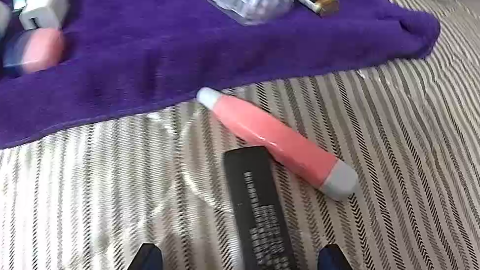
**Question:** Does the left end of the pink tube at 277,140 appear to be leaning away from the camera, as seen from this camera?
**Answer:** yes

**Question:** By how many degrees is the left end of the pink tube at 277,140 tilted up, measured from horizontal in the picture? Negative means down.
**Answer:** 34

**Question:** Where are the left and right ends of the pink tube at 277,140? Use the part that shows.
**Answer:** 199,90 and 354,192

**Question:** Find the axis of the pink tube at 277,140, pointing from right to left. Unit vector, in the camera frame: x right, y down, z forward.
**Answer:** (-0.79, -0.53, 0.30)

